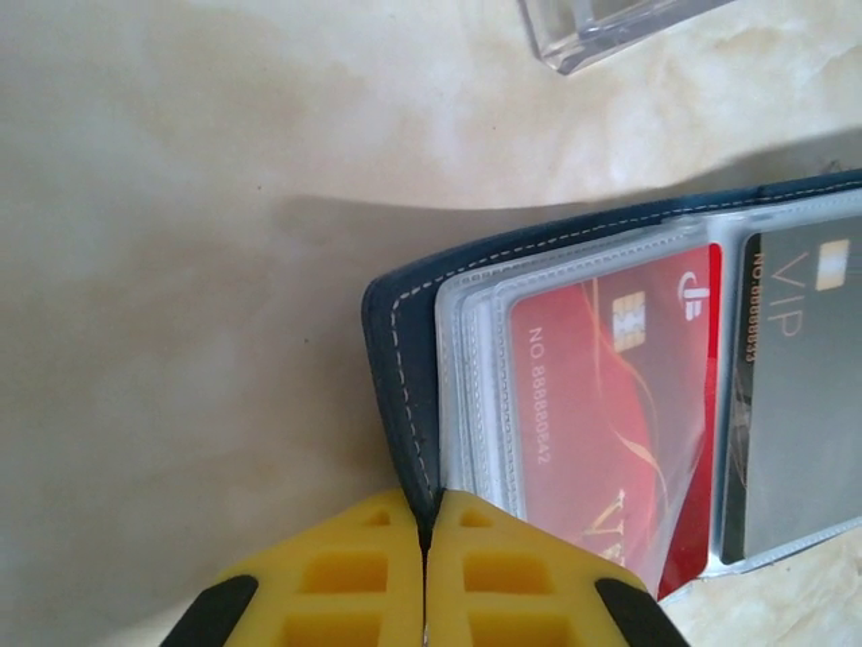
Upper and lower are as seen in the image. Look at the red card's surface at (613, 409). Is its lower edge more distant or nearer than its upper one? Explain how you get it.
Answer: Normal (right, down, forward): (0.45, 0.20, -0.87)
Result: More distant.
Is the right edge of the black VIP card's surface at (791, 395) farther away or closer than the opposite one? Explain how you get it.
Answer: Normal (right, down, forward): (0.34, 0.22, -0.91)
Result: Farther away.
